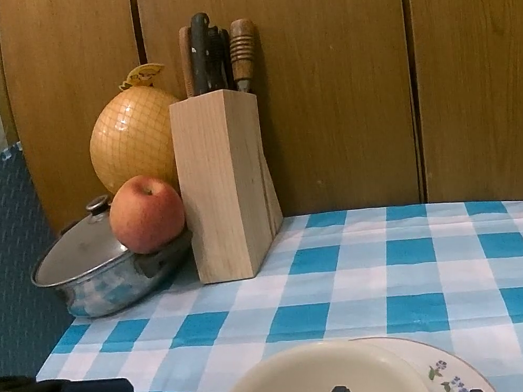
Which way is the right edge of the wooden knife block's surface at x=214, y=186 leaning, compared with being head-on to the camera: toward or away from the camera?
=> toward
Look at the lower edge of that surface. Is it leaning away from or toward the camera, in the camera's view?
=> away
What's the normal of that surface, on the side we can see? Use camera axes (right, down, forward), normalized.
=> [-0.31, 0.16, -0.94]
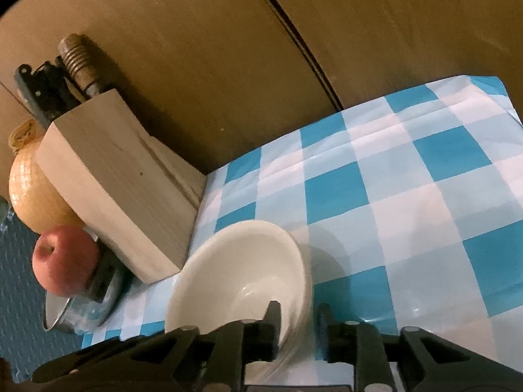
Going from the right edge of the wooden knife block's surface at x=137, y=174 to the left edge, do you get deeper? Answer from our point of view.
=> no
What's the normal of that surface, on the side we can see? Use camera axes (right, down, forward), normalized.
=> [0.83, -0.37, -0.42]
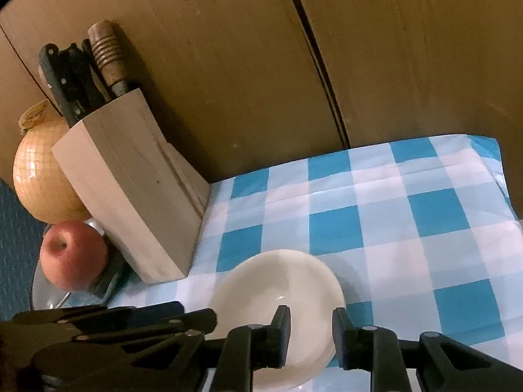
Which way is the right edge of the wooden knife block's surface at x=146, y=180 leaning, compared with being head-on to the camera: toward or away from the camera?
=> away
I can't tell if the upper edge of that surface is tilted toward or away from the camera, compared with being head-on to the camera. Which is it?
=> away
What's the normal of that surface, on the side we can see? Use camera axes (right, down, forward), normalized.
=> [0.91, -0.23, -0.35]
